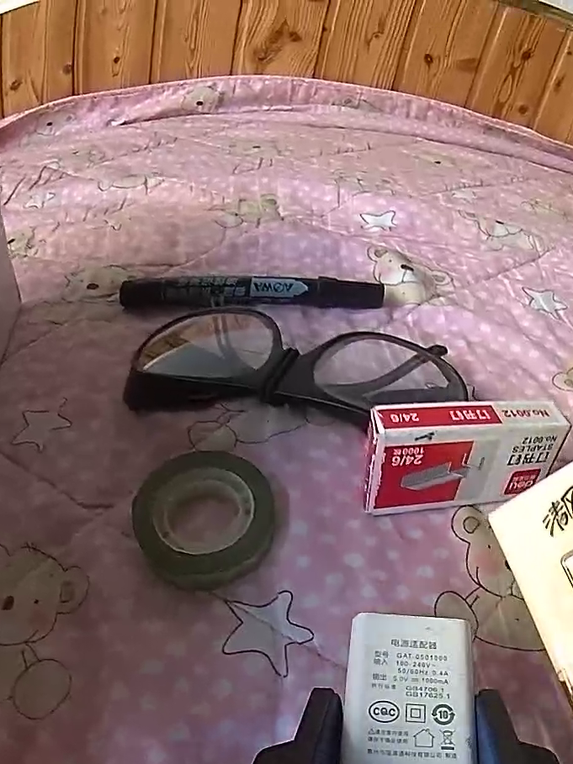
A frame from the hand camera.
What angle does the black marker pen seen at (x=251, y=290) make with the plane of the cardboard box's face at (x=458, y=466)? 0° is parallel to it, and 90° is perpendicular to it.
8 degrees

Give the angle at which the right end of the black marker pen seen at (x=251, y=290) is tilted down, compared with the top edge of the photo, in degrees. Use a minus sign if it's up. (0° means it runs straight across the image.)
0

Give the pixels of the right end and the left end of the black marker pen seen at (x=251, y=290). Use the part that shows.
(x=383, y=297) and (x=118, y=296)

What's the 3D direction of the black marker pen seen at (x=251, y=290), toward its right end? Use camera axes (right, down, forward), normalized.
[1.00, 0.03, 0.03]

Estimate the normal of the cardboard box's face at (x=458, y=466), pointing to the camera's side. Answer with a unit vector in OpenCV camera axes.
[0.14, 0.53, -0.83]

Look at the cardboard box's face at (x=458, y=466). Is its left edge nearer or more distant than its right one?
nearer

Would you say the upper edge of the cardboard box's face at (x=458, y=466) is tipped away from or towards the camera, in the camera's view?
towards the camera

